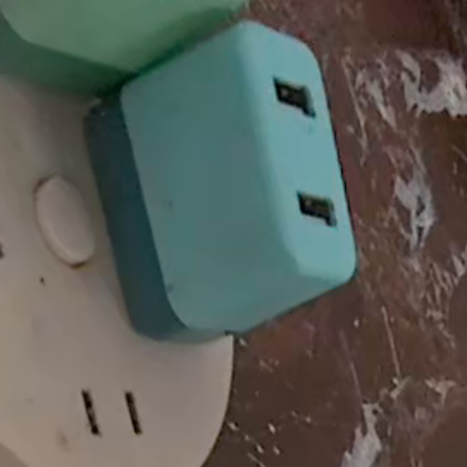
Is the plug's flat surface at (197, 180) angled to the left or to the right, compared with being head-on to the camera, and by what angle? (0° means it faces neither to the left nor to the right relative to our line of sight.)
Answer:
To the left by 38 degrees.
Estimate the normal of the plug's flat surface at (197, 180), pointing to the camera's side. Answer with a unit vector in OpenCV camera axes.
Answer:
(-0.60, -0.03, -0.80)
